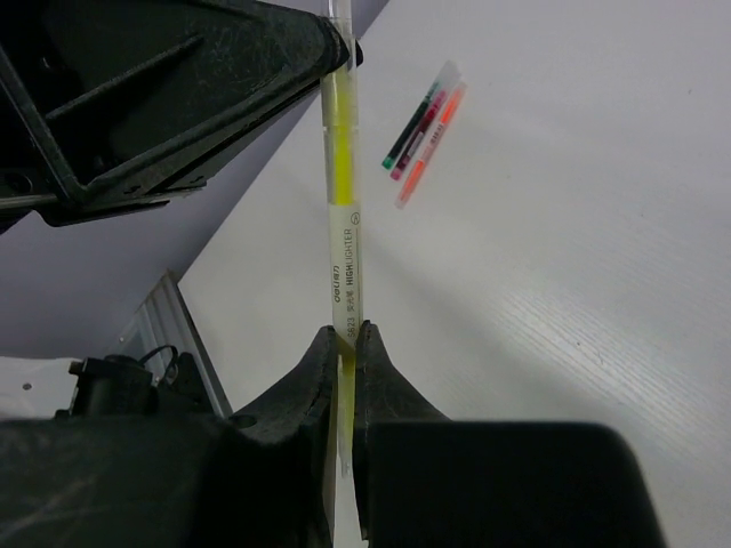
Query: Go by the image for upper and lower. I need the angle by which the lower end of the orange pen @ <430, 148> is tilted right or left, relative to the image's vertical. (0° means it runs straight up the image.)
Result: 28 degrees left.
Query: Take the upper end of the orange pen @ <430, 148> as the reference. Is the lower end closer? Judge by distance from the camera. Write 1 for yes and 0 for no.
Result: 1
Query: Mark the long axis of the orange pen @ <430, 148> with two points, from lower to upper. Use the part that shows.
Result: <398, 207> and <465, 83>
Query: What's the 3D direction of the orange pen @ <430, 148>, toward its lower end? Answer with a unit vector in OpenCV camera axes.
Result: (-0.47, 0.88, -0.08)
